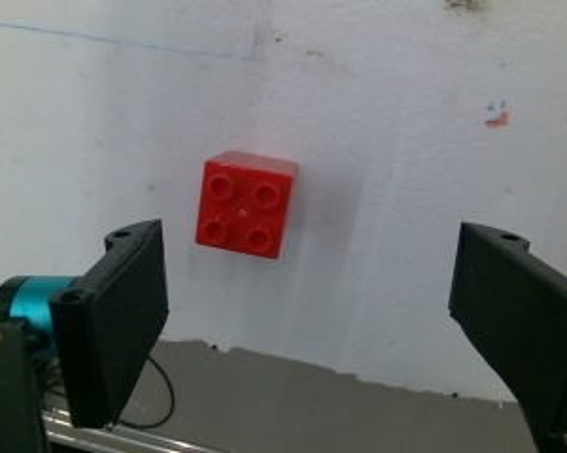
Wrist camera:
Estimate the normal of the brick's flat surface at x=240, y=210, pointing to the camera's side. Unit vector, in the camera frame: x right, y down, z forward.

(-0.04, 0.20, -0.98)

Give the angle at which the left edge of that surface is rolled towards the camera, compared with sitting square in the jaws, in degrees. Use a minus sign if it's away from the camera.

-5

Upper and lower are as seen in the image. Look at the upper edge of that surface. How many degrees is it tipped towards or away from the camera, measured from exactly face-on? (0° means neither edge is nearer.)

towards by 9 degrees

